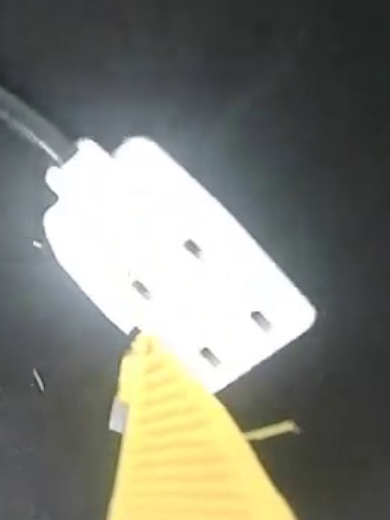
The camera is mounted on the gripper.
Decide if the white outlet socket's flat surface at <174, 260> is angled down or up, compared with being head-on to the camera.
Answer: down
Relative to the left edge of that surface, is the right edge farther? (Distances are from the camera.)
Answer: yep
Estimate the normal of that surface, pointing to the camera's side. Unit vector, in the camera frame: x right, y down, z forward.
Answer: x=0.18, y=0.44, z=-0.88
